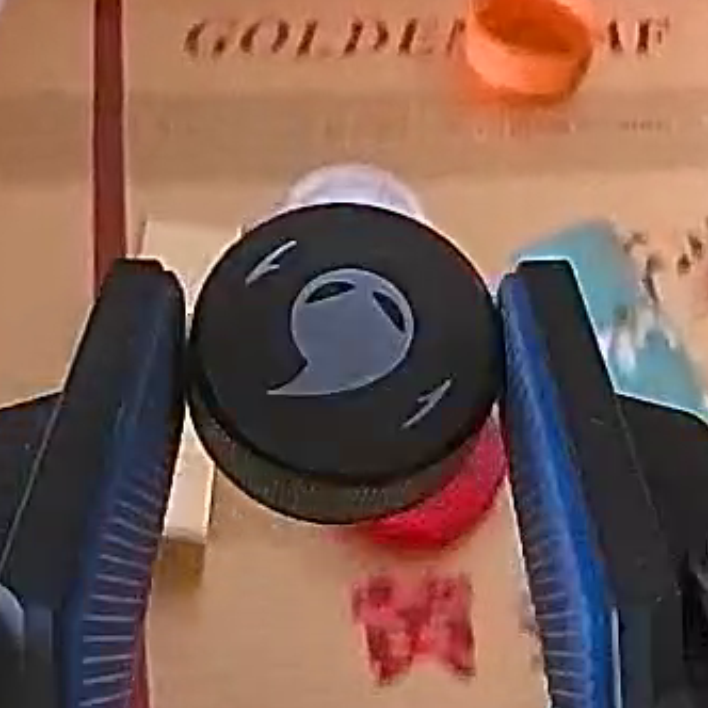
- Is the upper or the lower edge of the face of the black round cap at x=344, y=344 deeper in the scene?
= the upper edge
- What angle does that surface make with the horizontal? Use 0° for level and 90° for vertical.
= 13 degrees
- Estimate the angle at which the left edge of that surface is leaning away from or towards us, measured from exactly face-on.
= towards us by 1 degree
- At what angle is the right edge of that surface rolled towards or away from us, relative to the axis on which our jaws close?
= 0 degrees
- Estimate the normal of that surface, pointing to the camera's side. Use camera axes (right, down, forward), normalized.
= x=0.02, y=-0.33, z=-0.94
